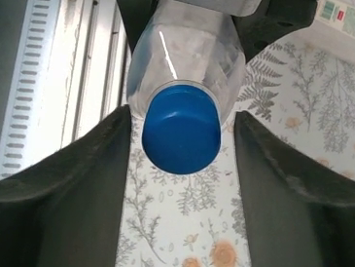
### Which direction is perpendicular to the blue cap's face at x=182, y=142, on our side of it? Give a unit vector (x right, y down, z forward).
x=0.01, y=0.50, z=-0.86

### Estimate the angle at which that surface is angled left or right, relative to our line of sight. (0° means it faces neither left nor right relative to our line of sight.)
Right by 1 deg

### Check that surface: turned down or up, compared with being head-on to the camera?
Down

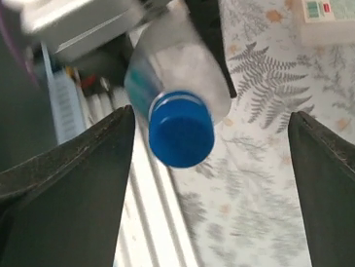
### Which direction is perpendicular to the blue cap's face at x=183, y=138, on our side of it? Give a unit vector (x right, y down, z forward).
x=0.08, y=0.44, z=-0.89

